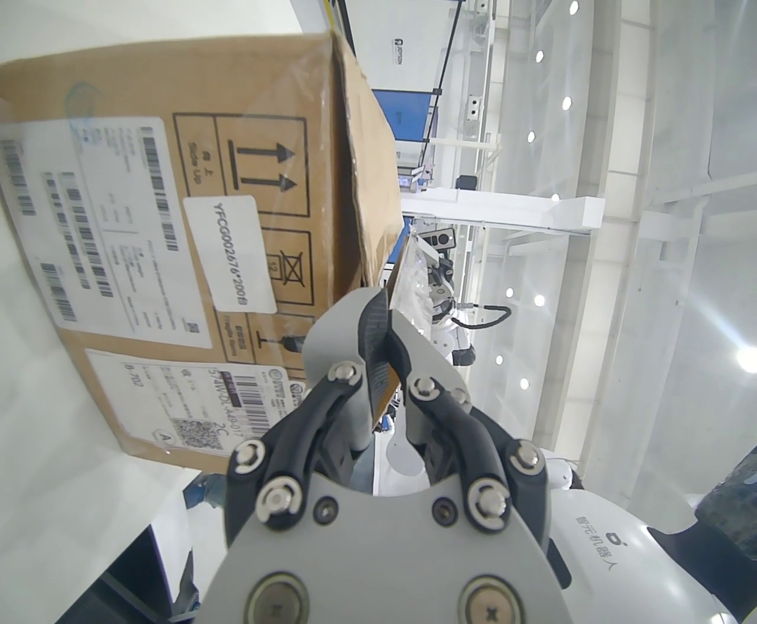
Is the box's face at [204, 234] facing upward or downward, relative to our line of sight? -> down
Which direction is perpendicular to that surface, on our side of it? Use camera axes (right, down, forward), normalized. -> x=-0.06, y=0.49, z=-0.87
